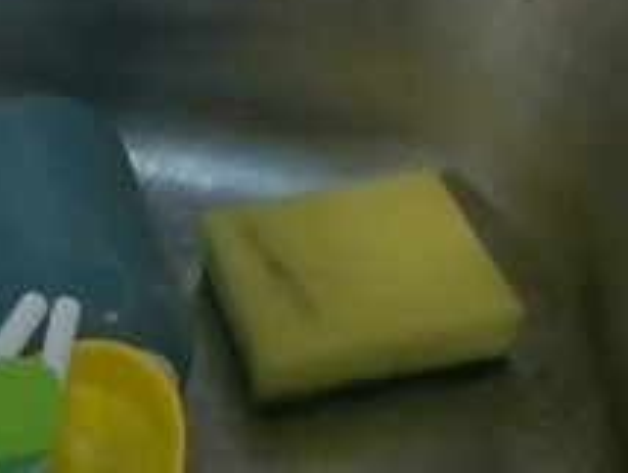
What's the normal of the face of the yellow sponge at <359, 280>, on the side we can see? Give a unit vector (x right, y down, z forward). (0.10, -0.63, -0.77)
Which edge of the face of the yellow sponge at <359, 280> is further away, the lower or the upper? Upper
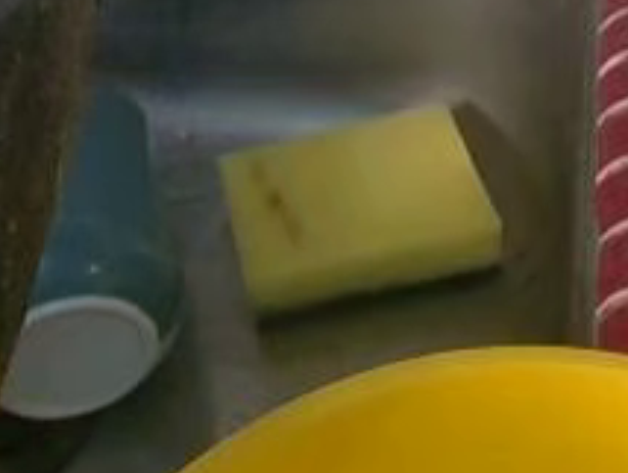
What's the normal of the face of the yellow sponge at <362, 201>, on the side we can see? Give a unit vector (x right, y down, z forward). (-0.10, -0.62, -0.78)
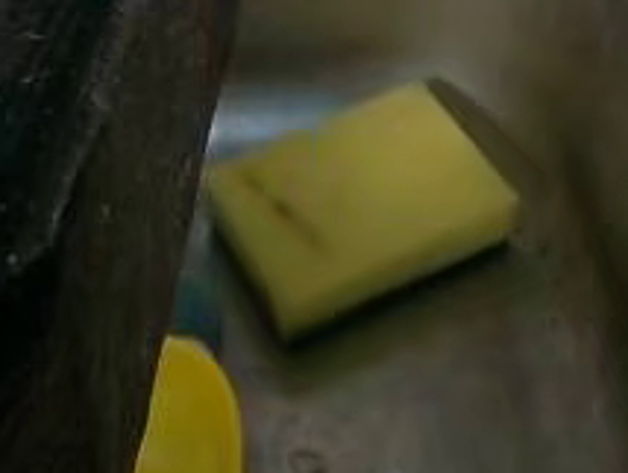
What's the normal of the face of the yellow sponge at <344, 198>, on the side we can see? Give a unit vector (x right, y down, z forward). (-0.01, -0.54, -0.84)
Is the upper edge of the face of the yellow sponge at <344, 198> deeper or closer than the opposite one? Deeper
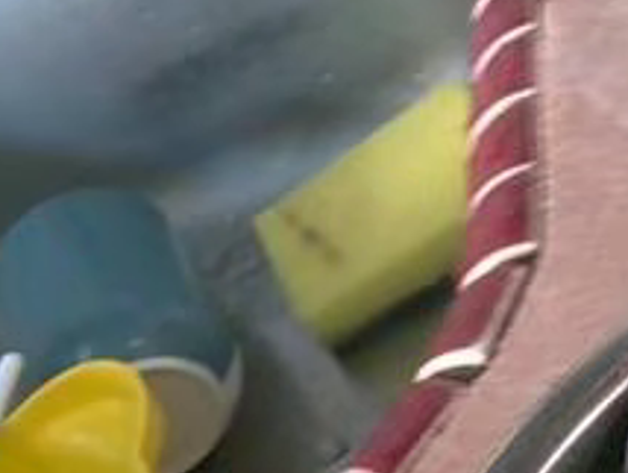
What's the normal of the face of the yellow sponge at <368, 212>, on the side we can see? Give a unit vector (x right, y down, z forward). (-0.51, -0.50, -0.70)
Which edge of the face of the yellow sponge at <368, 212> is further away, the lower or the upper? Upper
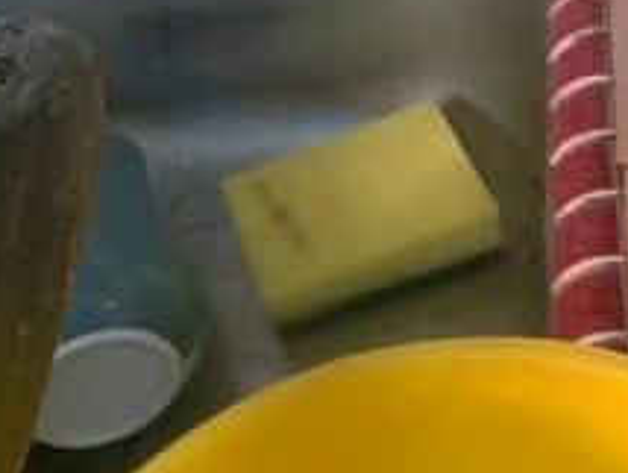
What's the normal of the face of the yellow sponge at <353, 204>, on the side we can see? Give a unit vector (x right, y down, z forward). (-0.23, -0.59, -0.77)
